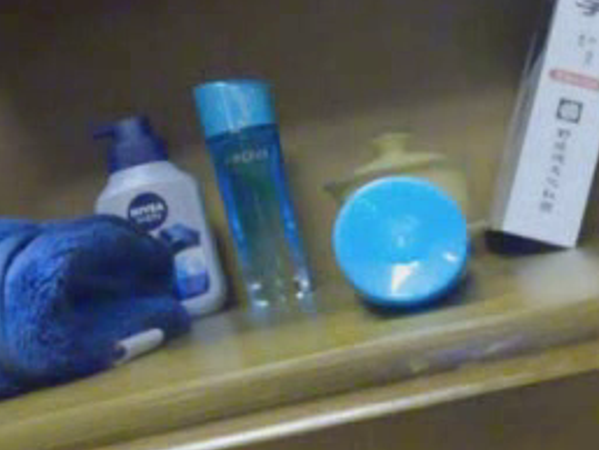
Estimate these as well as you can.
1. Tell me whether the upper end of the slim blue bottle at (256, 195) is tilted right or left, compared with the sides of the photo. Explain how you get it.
Ends: upper (226, 77); lower (288, 314)
Result: Left
